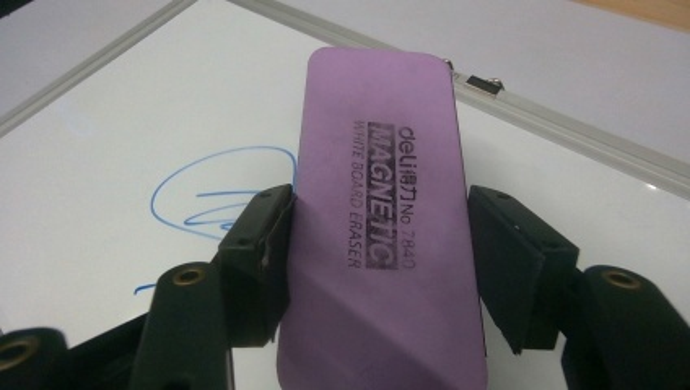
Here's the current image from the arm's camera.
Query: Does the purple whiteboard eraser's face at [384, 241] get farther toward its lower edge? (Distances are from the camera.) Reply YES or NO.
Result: NO
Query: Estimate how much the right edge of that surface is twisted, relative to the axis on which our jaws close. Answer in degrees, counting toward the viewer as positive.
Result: 0
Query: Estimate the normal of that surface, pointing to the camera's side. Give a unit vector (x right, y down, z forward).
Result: [0.01, -0.39, -0.92]
